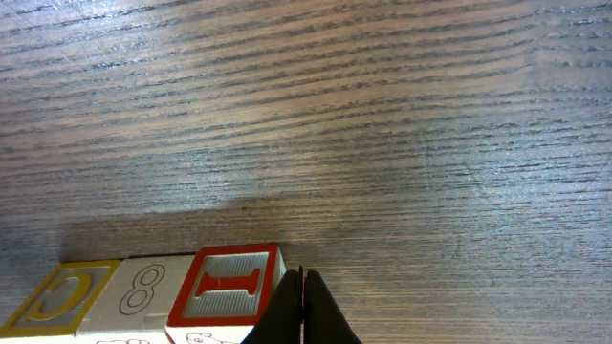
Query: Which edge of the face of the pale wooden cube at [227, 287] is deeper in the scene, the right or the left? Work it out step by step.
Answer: Normal (right, down, forward): (-0.16, -0.80, -0.57)
Result: the left edge
